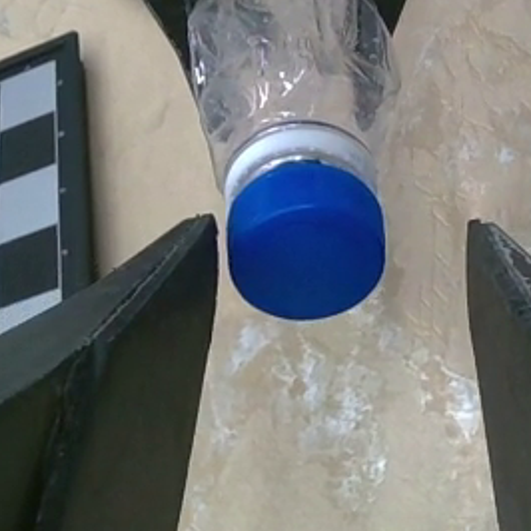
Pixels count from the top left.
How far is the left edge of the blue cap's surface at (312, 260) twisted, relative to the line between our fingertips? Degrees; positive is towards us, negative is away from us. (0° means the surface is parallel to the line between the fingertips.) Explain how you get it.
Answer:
Normal (right, down, forward): [-0.01, 0.61, -0.79]
Line between the fingertips: [0.99, 0.02, -0.13]
Result: 6
